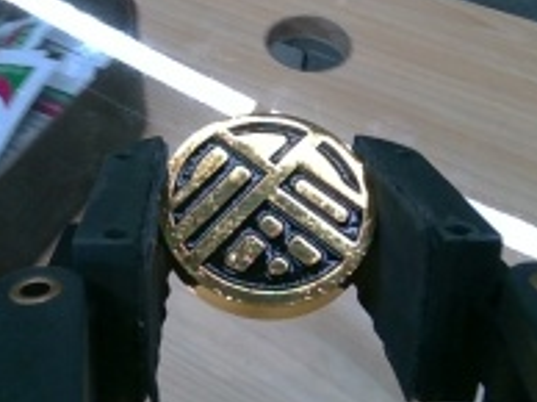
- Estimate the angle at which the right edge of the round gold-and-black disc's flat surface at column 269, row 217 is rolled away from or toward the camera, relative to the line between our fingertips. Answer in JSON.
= {"direction": "toward", "degrees": 6}
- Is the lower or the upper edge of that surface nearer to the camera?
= lower
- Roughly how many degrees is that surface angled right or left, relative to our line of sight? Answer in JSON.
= {"direction": "none", "degrees": 0}
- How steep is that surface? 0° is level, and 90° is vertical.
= 9°
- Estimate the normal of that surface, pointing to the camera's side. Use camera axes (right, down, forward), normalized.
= [0.00, -0.45, -0.89]
